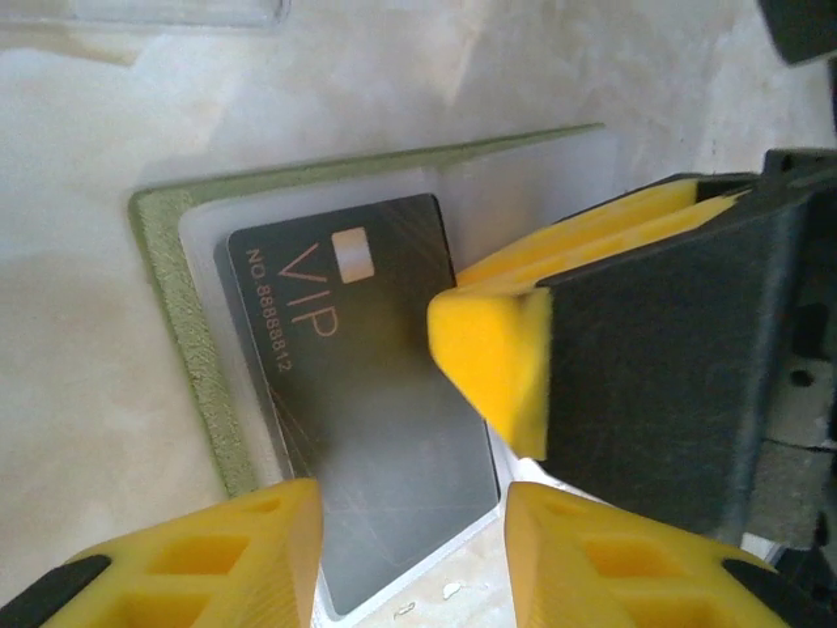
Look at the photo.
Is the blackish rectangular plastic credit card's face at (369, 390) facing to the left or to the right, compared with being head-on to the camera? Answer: to the right
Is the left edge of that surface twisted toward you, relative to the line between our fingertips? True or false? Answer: true
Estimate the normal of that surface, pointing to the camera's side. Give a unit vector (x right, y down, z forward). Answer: [0.57, 0.03, -0.82]
